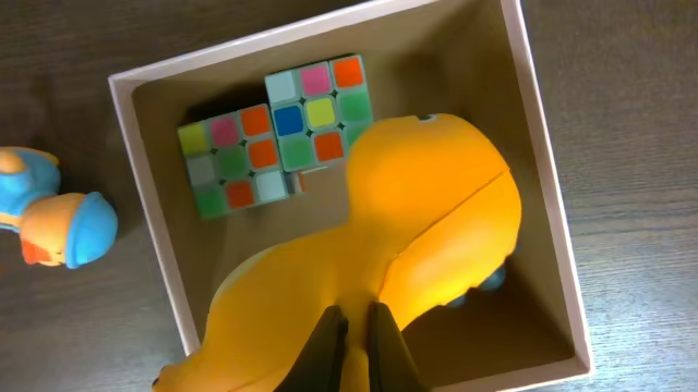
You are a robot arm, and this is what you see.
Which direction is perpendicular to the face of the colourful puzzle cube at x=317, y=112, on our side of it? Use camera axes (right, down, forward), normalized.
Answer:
(-0.03, 0.08, -1.00)
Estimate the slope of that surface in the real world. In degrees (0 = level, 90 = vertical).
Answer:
1 degree
